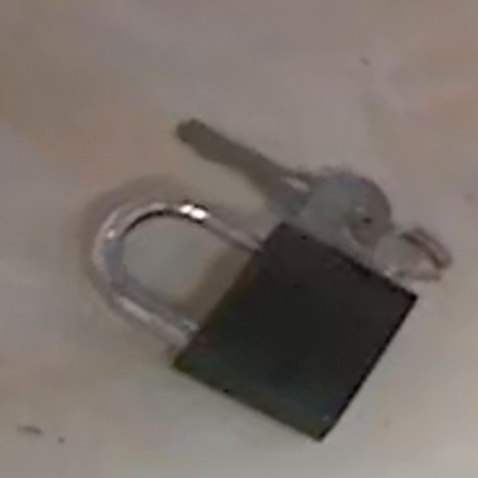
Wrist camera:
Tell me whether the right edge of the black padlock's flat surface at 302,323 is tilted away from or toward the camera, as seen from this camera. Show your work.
Normal (right, down, forward): [0.25, -0.43, -0.87]
Result: away from the camera
